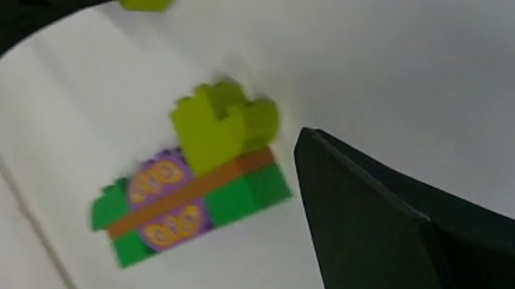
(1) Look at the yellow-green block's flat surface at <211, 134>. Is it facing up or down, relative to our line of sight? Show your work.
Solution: Normal (right, down, forward): [-0.58, 0.18, -0.80]
Result: down
